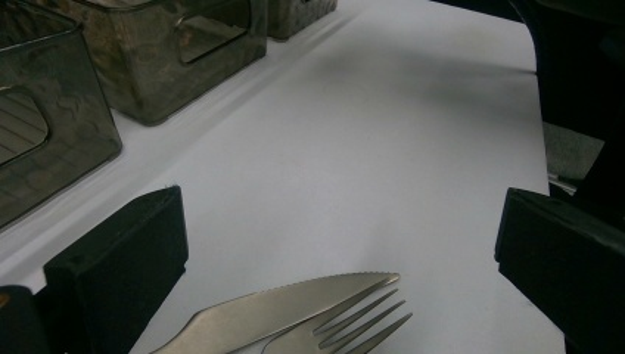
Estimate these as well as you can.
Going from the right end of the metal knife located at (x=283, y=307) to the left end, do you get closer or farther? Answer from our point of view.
Closer.
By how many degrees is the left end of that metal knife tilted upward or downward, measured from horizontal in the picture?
Down by 17 deg.
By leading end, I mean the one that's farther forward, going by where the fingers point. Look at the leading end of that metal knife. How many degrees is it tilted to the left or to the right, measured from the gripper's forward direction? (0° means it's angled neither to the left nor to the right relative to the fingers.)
Right by 70 deg.
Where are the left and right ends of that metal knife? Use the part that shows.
(x=153, y=346) and (x=397, y=271)
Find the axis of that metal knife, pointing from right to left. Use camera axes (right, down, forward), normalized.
[-0.94, 0.17, -0.31]
